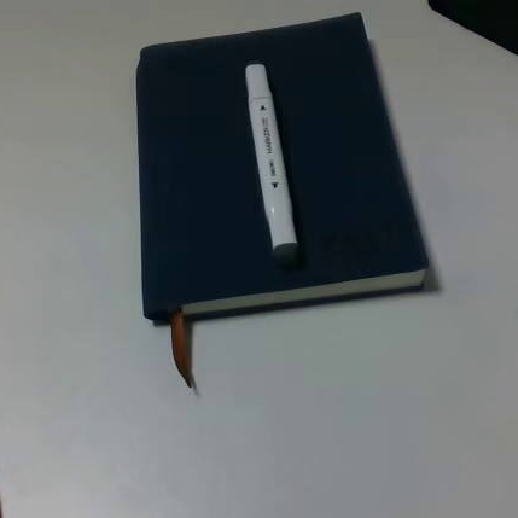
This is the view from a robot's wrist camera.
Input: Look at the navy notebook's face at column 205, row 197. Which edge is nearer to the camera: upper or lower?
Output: lower
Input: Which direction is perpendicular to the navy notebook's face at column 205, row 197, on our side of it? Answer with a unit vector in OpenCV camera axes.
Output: [-0.08, -0.57, -0.82]
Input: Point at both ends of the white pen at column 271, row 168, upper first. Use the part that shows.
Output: column 254, row 63 and column 287, row 267
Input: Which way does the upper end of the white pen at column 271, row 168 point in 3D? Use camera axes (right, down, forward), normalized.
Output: [-0.11, -0.80, 0.60]
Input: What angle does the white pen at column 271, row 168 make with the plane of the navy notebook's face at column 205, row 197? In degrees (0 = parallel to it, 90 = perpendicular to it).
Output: 1°
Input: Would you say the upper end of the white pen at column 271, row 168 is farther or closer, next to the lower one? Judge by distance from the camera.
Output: farther
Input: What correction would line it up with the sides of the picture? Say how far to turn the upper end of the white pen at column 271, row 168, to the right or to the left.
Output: turn it 9° right
